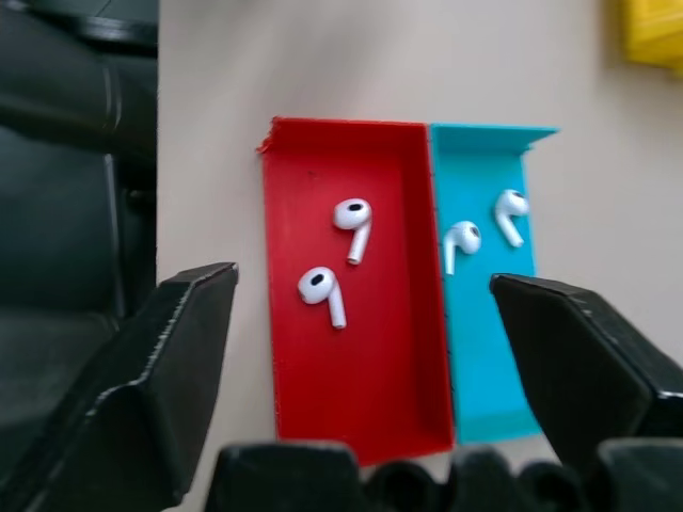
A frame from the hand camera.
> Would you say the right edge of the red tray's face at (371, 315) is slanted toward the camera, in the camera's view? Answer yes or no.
no
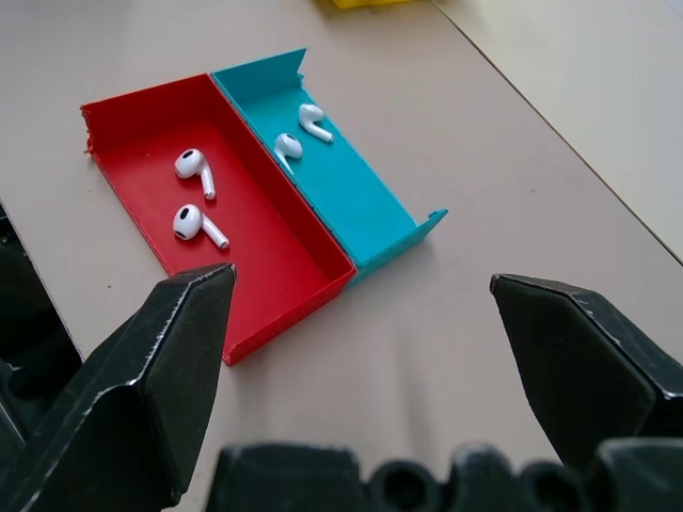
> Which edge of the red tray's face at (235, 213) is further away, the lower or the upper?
upper
